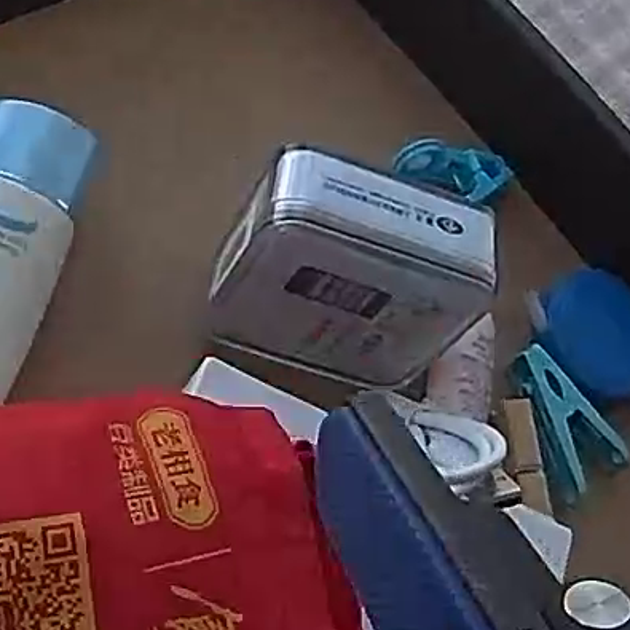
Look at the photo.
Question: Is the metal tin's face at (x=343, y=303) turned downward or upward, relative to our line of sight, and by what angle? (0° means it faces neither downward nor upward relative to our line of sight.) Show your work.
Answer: Normal (right, down, forward): (-0.09, 0.82, -0.56)
Result: 55 degrees downward

